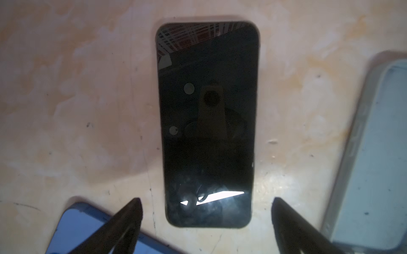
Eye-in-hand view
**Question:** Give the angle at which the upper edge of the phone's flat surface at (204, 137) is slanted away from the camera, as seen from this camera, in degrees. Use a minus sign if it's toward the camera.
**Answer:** -14

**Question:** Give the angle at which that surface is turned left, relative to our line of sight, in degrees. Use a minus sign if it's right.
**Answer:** 1

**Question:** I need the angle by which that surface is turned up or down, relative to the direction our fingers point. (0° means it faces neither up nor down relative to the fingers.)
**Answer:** 17 degrees up.

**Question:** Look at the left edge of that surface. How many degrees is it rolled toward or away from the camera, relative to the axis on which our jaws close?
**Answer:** 1 degree away.

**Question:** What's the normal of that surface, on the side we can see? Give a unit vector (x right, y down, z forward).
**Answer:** (-0.03, 0.18, -0.98)

